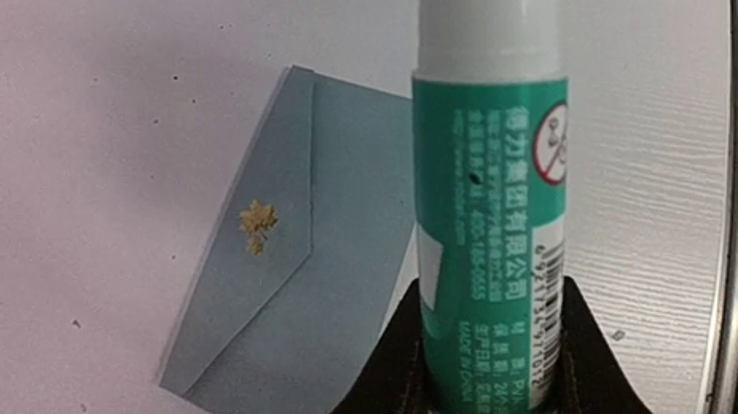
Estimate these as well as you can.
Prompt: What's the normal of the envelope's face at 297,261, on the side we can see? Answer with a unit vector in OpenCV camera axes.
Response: (-0.18, -0.28, -0.94)

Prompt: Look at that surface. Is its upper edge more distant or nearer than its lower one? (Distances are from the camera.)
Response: more distant

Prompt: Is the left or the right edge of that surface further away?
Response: left

